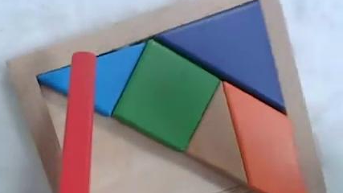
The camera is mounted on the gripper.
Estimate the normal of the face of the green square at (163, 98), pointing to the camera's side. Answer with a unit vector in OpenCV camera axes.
x=0.30, y=0.00, z=-0.95

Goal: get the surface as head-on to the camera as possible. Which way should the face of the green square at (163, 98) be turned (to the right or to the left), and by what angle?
Turn it 16° left.

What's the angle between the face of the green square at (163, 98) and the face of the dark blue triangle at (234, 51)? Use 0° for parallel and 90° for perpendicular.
5°.

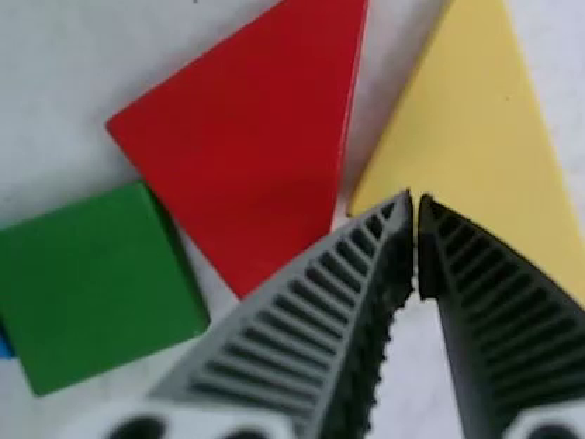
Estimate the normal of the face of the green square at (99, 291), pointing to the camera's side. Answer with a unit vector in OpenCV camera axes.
x=-0.12, y=0.25, z=-0.96

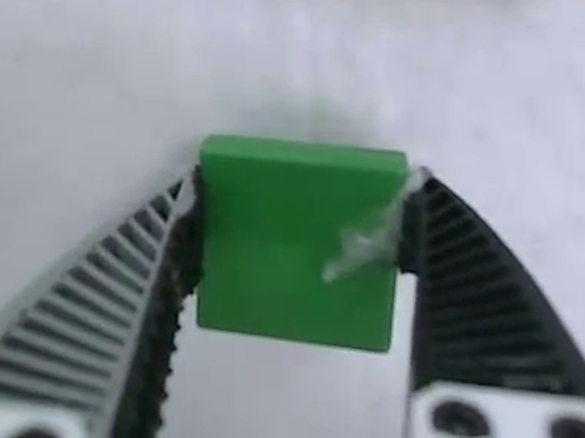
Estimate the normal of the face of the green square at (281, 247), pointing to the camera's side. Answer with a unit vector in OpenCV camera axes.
x=-0.10, y=0.49, z=-0.87

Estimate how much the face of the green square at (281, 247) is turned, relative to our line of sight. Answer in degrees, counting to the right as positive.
-8

